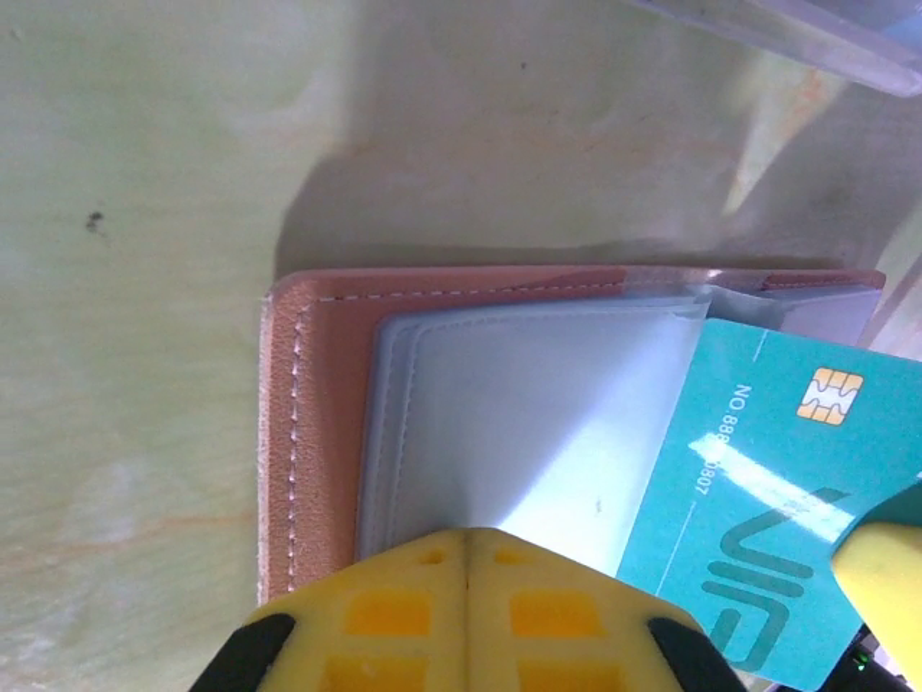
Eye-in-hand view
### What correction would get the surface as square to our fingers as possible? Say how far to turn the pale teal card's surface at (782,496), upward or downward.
Turn it 13° down

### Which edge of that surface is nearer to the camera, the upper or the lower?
Upper

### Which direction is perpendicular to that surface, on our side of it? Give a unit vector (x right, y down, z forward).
(-0.25, 0.27, -0.93)

